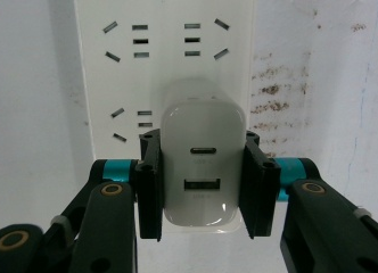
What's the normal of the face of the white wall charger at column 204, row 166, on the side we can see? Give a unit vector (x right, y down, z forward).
[0.05, 0.28, -0.96]
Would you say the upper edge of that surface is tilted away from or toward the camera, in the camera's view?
toward
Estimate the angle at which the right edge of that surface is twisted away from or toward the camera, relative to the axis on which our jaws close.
toward by 2°
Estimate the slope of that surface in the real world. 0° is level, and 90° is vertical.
2°
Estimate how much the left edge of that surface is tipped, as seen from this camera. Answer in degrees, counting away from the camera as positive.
-6
